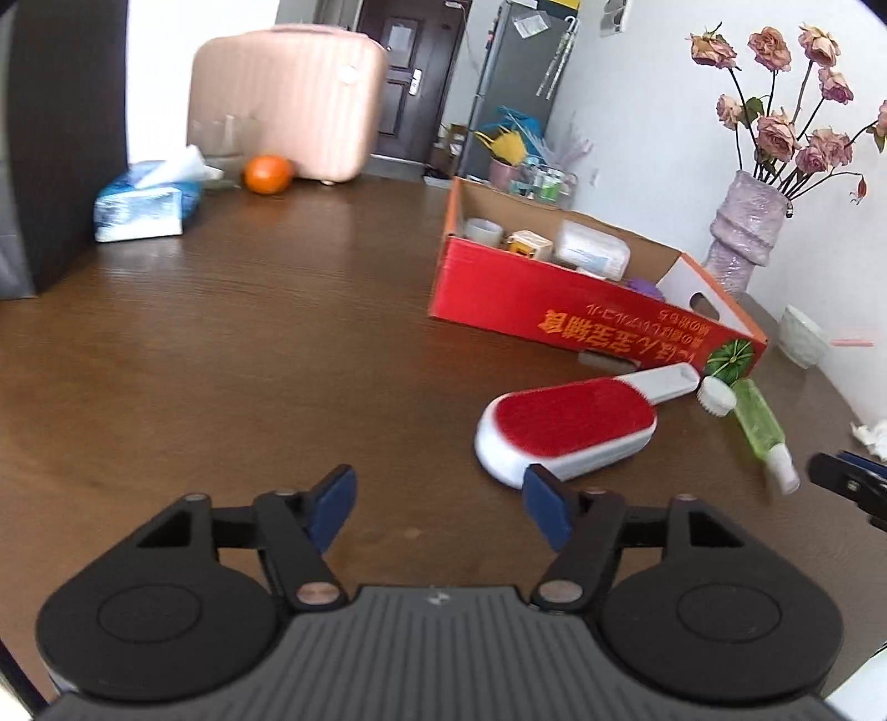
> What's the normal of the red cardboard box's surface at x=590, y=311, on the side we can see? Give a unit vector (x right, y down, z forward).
x=-0.07, y=0.63, z=-0.77
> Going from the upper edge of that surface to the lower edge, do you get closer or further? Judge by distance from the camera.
Further.
